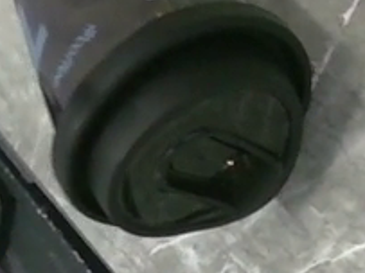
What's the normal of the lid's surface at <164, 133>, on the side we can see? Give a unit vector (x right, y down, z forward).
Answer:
x=0.41, y=0.65, z=-0.64
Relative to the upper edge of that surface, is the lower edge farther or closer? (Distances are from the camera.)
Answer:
farther
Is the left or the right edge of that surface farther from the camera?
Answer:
right
